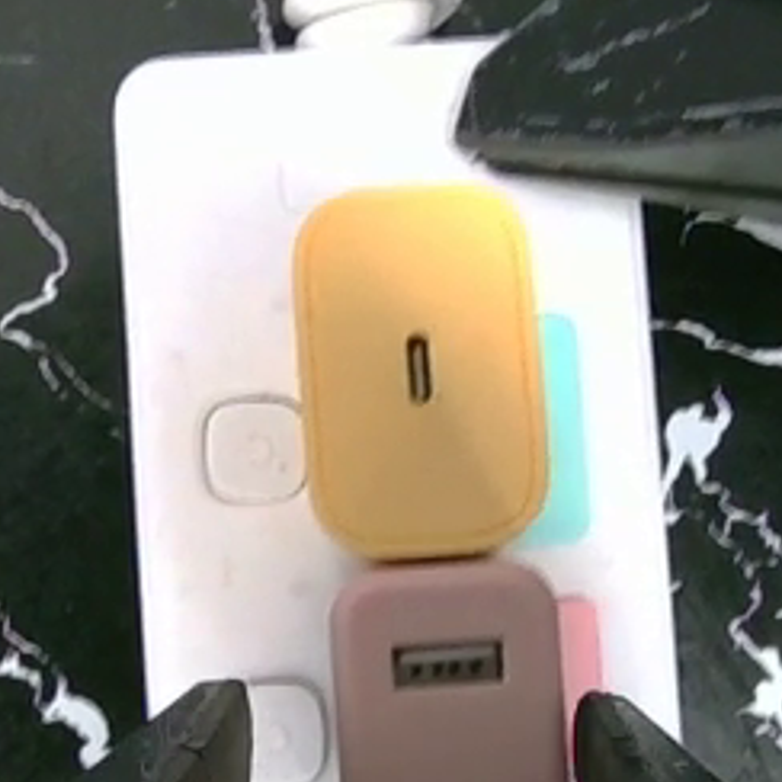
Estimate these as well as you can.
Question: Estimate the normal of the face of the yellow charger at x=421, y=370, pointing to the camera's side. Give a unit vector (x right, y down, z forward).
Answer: x=-0.02, y=-0.21, z=-0.98

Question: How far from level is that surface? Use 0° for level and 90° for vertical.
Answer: 1°

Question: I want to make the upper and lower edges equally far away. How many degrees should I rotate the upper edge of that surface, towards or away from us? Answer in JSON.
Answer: {"turn": "towards", "degrees": 13}

